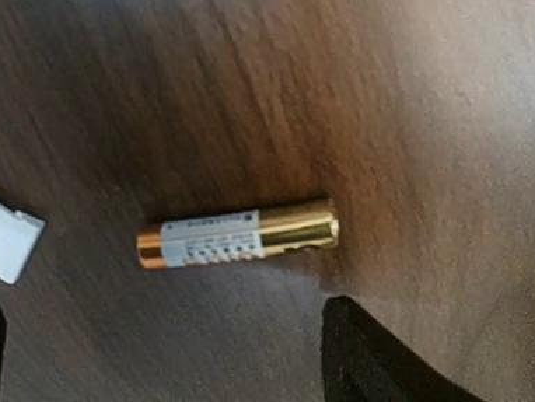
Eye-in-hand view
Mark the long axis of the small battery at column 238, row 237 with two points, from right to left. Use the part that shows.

column 337, row 218 and column 138, row 251

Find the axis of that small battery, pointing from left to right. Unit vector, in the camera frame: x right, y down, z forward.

[0.98, -0.18, -0.12]

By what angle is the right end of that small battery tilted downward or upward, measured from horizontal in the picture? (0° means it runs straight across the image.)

9° upward.

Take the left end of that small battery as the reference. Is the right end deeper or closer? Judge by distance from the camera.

Closer.

